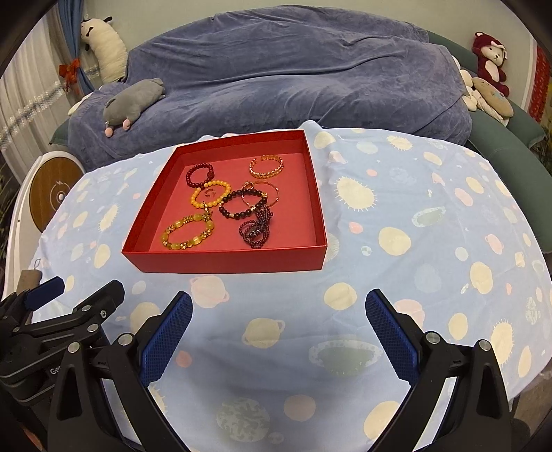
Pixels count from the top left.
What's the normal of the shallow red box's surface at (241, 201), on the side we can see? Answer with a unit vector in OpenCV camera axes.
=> (-0.09, -0.62, -0.78)
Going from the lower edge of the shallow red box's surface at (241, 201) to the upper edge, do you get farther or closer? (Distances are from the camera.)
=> Farther.
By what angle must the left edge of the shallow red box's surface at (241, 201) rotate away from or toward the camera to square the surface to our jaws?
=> Turn it toward the camera by 5°.
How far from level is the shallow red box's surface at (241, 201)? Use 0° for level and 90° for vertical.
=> 0°.
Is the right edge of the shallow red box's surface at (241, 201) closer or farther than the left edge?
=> Closer.
